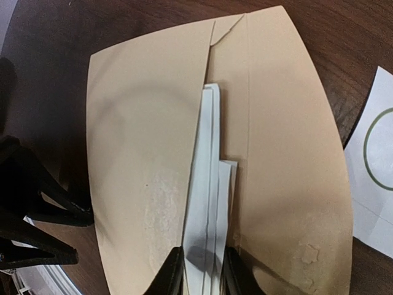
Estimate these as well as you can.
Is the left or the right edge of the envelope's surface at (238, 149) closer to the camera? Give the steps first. Normal (right, down, forward): (-0.45, 0.07, -0.89)
Result: Right
